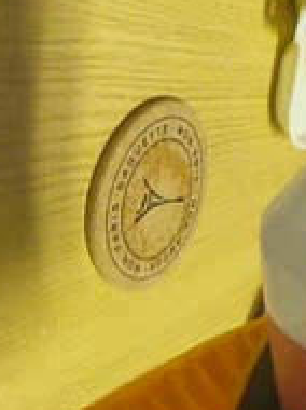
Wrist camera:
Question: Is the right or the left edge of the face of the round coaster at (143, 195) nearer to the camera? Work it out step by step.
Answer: Normal (right, down, forward): (0.81, 0.18, -0.56)
Result: left

